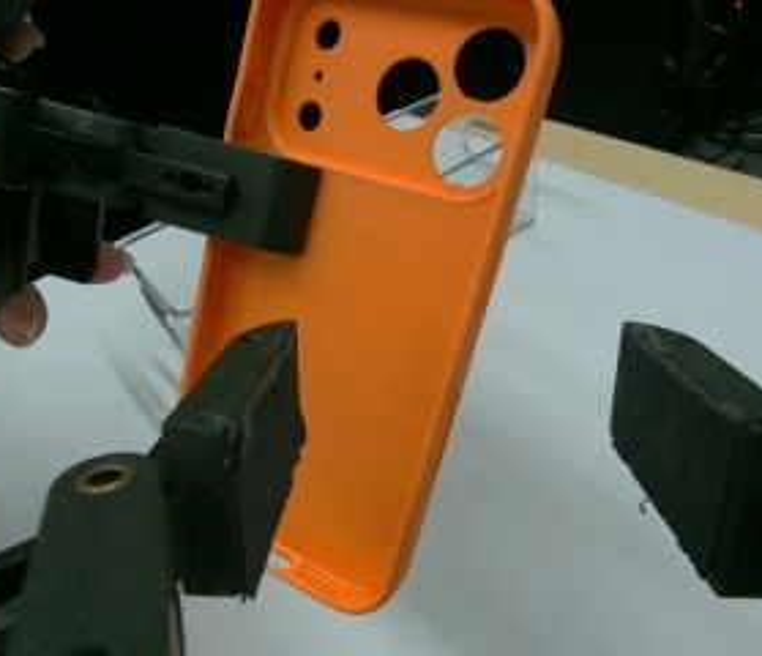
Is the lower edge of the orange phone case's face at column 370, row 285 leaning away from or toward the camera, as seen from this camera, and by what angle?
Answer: Away by 1 deg.
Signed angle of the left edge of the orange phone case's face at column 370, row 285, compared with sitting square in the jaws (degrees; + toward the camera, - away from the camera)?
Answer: -24
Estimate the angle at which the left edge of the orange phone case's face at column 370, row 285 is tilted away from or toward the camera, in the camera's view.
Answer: Away by 27 deg.
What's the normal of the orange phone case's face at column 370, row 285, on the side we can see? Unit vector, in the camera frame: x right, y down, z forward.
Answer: [-0.44, 0.08, -0.90]
